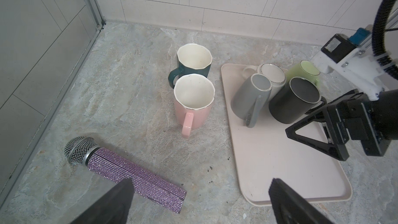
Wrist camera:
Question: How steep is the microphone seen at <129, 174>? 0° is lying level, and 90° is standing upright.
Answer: 3°.

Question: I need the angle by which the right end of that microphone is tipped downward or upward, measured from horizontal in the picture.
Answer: 27° down.

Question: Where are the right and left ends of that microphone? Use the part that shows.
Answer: <183, 202> and <68, 142>

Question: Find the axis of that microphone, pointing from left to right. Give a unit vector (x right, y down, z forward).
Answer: [0.91, 0.41, -0.05]

